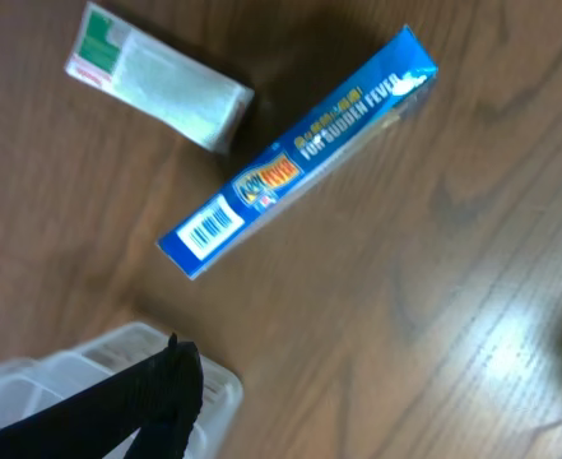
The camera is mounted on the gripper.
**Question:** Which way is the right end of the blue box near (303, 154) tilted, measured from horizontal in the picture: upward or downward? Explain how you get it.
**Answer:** Ends: right (427, 53); left (173, 262)
Result: up

